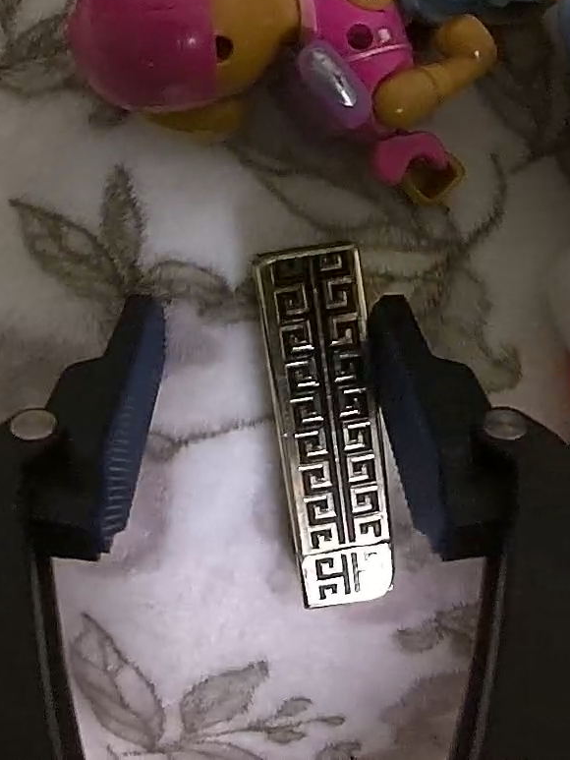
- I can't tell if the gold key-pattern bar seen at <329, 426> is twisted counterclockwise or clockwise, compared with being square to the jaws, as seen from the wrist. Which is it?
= counterclockwise
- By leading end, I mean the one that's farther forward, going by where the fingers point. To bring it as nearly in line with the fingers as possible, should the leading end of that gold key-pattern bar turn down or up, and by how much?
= turn it 61 deg down
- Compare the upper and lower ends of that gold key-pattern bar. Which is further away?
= the lower end
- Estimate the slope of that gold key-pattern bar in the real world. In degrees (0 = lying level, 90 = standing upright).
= 8 deg
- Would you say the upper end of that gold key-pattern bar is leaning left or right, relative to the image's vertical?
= left
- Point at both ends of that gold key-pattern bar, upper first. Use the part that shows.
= <300, 247> and <356, 603>
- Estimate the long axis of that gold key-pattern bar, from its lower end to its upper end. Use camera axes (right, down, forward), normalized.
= (-0.16, -0.98, -0.13)
